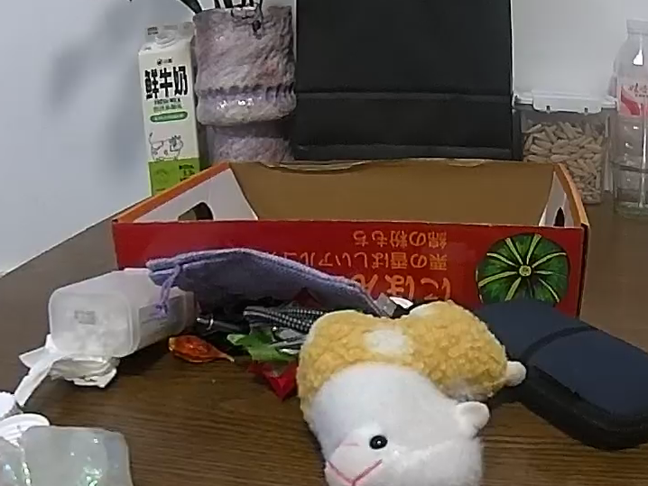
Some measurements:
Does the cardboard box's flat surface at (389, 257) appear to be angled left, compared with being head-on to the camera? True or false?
True

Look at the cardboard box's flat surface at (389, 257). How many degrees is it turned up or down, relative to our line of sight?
Down by 19°

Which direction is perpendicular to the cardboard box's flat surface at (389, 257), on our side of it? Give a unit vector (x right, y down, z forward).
x=-0.24, y=0.31, z=-0.92

